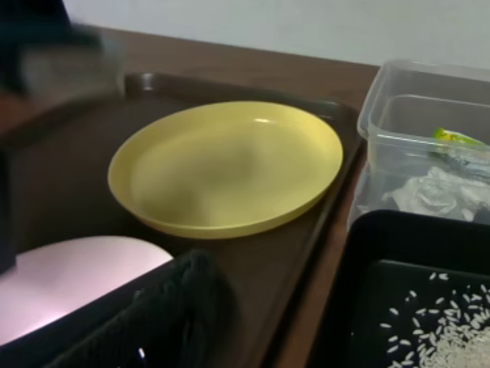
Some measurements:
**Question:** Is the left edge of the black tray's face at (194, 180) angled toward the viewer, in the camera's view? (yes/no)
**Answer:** No

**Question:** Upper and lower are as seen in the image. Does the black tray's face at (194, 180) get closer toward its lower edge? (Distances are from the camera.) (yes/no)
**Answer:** Yes

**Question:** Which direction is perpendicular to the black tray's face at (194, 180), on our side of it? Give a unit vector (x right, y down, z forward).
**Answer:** x=-0.14, y=-0.76, z=-0.63

